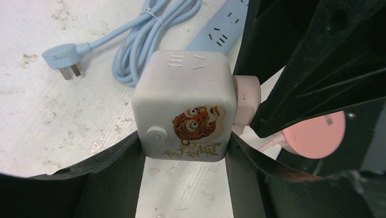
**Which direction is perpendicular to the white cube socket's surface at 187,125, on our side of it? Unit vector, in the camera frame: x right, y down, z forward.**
(-0.02, 0.59, -0.80)

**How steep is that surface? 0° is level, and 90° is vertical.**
41°.

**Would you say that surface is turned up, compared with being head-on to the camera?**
No.

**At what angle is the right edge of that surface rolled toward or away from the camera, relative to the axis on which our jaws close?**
Toward by 1°.

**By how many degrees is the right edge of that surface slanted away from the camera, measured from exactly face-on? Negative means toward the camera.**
-3

